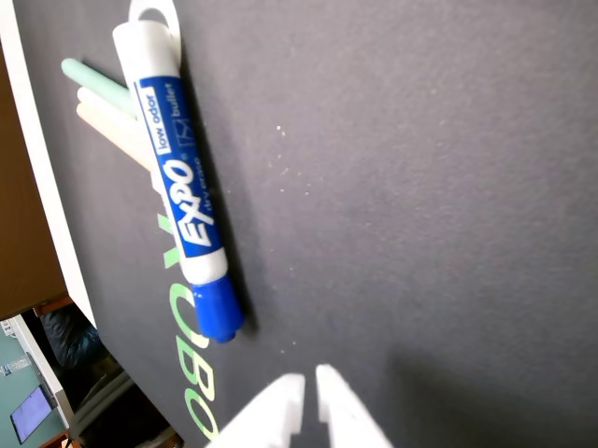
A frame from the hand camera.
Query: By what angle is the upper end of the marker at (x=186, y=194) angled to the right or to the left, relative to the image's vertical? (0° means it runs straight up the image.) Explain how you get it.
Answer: Ends: upper (x=140, y=20); lower (x=225, y=342)
Result: Left by 15°
